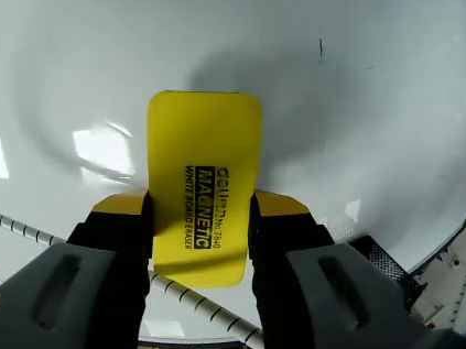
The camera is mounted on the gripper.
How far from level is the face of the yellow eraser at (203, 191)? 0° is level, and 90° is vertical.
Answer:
5°.
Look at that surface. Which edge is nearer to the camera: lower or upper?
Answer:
The upper edge.
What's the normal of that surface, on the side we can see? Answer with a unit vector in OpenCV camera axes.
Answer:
[0.17, 0.31, -0.94]
